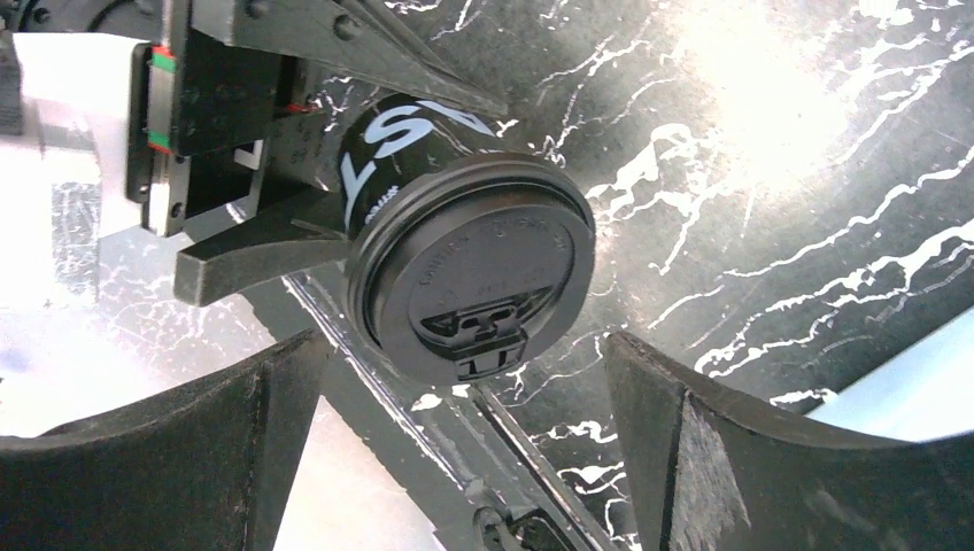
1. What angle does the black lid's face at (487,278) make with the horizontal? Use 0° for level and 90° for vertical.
46 degrees
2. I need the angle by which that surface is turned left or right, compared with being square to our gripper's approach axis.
24 degrees right
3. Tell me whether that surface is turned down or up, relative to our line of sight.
Down
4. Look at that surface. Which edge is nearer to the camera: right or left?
Left
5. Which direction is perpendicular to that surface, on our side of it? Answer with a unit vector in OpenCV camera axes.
(0.42, 0.64, -0.64)
